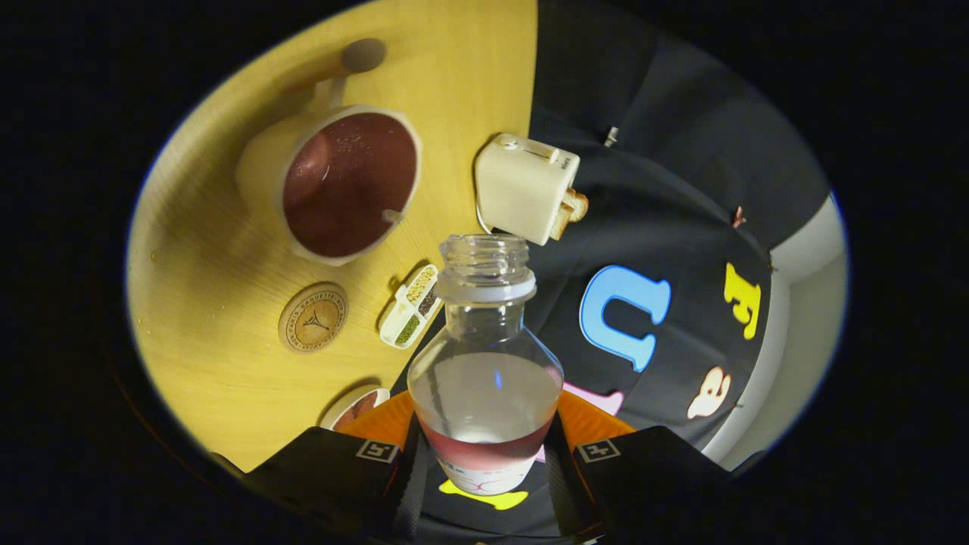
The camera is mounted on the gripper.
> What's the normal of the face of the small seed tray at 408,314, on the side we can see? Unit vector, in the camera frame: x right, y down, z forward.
(0.89, 0.27, -0.37)
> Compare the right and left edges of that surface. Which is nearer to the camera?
the left edge
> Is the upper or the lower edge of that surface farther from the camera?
the lower edge
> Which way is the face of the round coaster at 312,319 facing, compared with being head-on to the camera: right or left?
right
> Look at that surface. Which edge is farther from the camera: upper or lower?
the lower edge
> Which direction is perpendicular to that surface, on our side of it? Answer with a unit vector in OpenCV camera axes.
(0.92, 0.27, -0.27)
